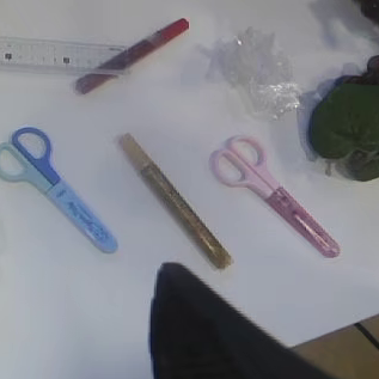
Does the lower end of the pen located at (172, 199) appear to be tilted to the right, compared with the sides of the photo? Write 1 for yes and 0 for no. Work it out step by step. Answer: Ends: lower (226, 266); upper (121, 136)
Result: 1
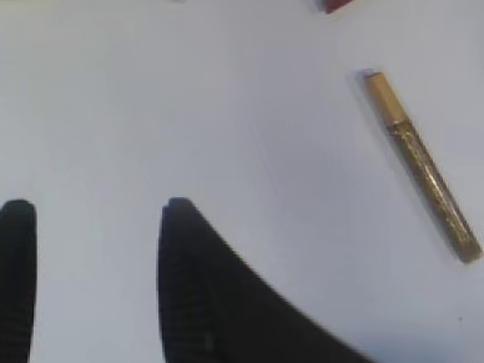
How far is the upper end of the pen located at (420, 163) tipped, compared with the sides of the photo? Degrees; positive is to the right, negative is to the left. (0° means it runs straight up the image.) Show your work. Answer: Ends: upper (370, 74); lower (473, 261)
Result: -29
